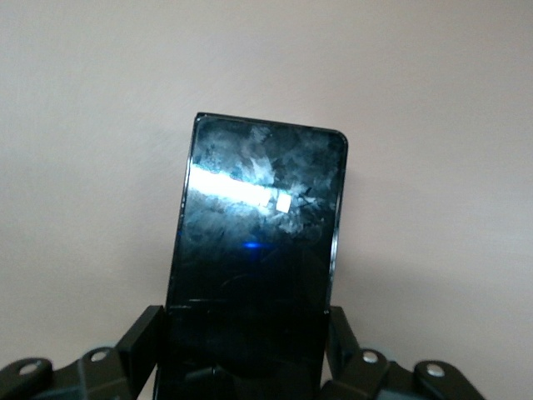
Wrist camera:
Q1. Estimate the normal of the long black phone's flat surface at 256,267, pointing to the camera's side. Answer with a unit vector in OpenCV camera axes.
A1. x=0.02, y=-0.07, z=-1.00

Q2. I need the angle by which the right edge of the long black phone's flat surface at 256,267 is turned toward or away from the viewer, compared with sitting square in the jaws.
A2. Away from the viewer by 1 deg

